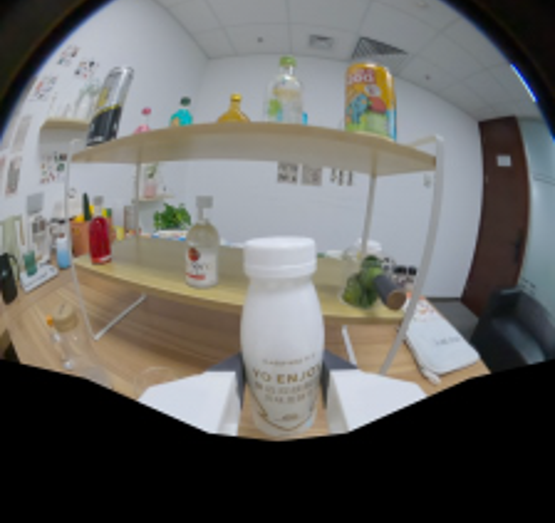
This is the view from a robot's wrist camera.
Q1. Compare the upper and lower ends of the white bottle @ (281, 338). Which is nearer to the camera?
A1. upper

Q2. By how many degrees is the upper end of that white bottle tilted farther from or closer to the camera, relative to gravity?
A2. farther by 13°

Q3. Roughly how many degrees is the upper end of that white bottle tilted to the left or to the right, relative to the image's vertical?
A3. left by 2°

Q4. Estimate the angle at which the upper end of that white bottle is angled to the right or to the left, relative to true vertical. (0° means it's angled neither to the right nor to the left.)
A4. left by 9°

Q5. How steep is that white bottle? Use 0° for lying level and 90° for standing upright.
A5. 74°

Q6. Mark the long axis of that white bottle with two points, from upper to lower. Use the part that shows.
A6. (278, 238) and (283, 435)

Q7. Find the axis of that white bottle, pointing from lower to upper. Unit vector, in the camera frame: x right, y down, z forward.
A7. (-0.03, -0.99, -0.10)

